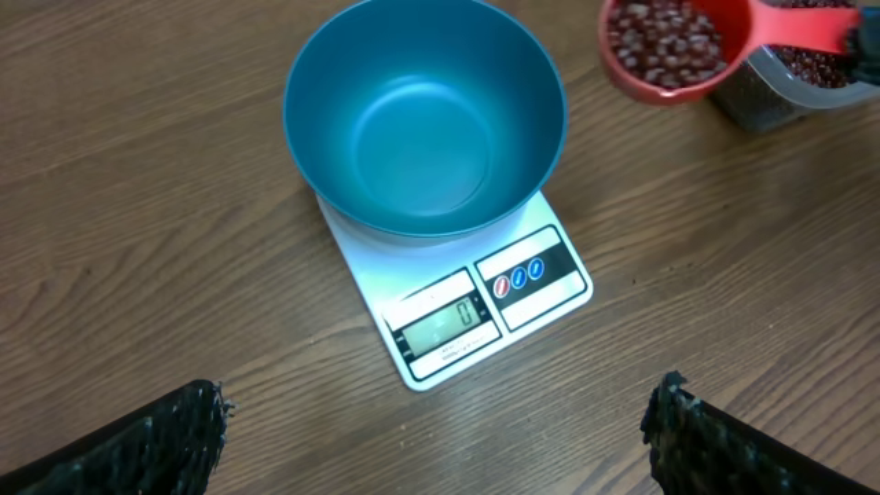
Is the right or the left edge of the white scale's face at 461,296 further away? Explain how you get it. Normal (right, down, forward): (0.09, -0.20, -0.98)
Result: right
